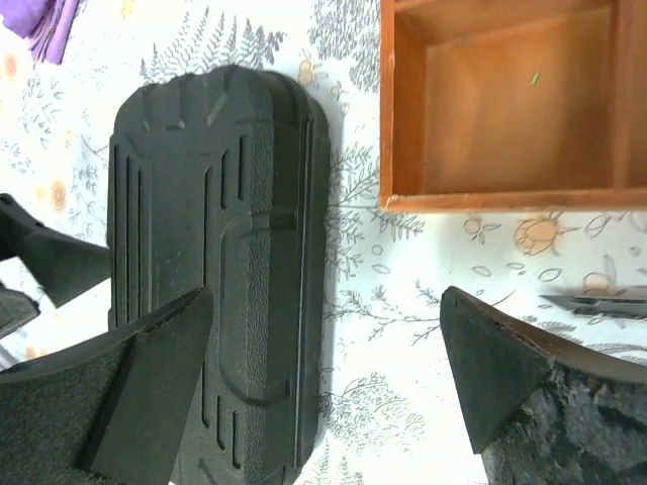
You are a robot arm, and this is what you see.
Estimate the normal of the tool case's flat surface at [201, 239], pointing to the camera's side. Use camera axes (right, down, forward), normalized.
x=-0.52, y=0.05, z=-0.85
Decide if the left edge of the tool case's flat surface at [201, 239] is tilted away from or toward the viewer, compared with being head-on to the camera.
Away
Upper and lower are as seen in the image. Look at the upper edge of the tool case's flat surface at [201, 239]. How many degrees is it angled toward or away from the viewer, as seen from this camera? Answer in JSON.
{"direction": "toward", "degrees": 4}
